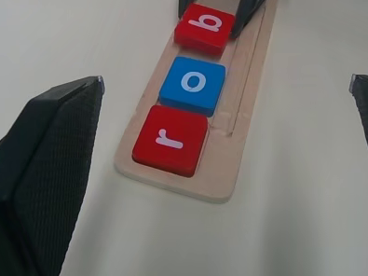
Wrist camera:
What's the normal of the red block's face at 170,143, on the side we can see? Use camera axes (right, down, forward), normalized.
[-0.04, -0.47, -0.88]
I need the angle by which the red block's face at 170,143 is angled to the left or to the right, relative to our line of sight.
Left by 4°
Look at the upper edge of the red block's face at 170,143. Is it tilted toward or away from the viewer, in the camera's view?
Away
